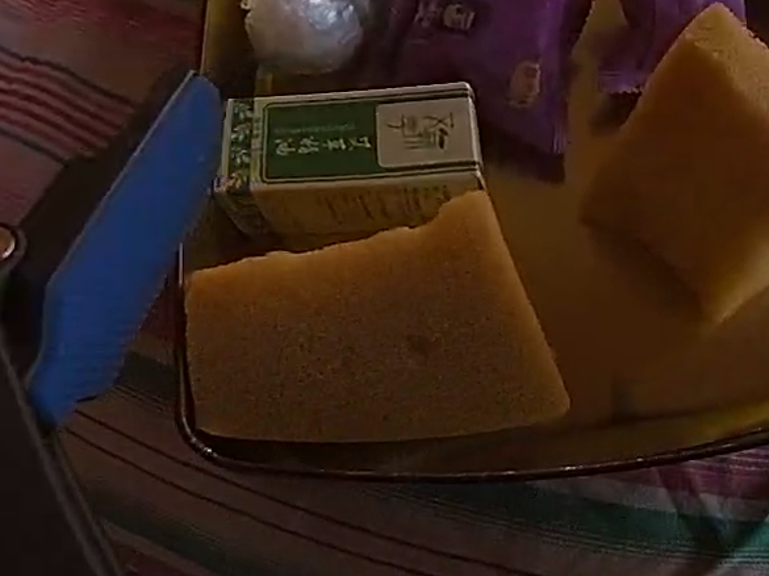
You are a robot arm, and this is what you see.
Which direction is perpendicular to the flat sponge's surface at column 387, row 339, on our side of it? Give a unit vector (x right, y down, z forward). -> x=-0.08, y=-0.02, z=-1.00
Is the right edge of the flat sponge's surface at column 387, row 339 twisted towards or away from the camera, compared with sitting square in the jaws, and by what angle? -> away by 2°
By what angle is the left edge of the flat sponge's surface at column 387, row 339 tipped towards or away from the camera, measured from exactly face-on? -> away by 5°
